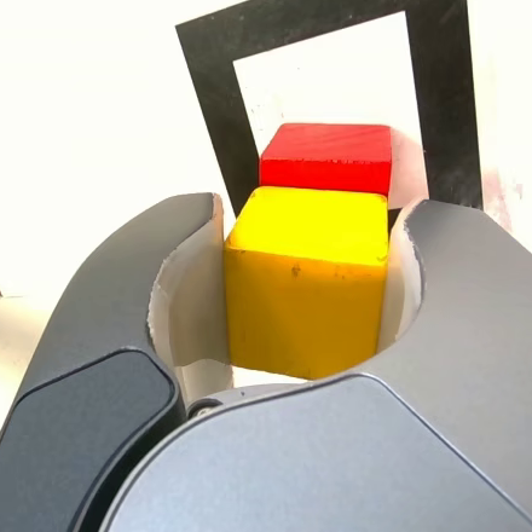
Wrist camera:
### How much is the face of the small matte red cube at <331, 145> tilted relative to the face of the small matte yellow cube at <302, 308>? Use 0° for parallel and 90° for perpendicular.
84 degrees

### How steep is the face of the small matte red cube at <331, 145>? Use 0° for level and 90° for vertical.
89 degrees

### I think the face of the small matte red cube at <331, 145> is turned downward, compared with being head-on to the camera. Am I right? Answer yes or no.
no

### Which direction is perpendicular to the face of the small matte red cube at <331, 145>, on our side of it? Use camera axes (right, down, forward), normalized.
[-0.02, -0.86, -0.52]

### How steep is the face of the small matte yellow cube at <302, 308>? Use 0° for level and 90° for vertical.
7 degrees

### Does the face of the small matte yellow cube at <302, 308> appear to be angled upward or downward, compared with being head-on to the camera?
downward

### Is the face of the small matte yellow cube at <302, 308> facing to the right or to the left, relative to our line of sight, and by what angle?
to the left by 11 degrees

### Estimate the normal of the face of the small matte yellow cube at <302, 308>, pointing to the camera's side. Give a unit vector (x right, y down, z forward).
[-0.23, 0.42, -0.88]

